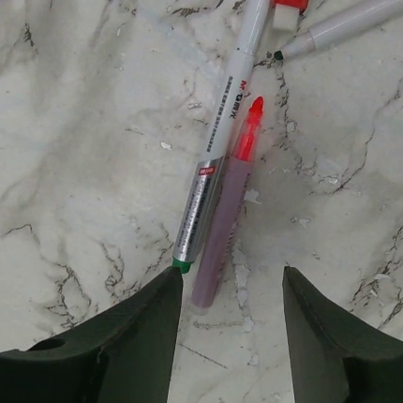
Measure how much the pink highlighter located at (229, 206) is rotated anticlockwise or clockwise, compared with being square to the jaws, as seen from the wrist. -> 19° clockwise
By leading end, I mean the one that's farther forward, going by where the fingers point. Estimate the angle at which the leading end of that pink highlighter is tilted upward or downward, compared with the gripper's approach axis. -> 58° up
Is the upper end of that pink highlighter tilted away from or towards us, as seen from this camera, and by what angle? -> 16° towards
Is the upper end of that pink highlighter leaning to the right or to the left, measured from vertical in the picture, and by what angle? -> 16° right
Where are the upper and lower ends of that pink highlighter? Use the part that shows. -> (260, 96) and (199, 313)
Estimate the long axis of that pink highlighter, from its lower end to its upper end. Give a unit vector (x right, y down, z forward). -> (0.24, -0.93, -0.27)
